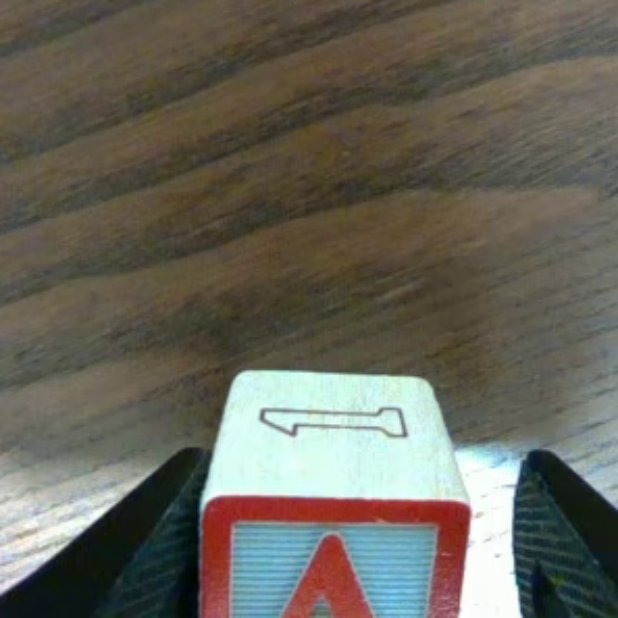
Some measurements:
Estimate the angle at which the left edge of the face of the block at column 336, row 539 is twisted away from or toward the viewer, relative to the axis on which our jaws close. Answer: toward the viewer by 4°
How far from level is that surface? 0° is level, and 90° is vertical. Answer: 5°
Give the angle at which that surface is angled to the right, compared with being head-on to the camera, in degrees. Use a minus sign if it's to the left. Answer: 3
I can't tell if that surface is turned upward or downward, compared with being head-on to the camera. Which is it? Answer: downward
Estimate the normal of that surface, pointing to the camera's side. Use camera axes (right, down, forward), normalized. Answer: x=-0.01, y=0.27, z=-0.96
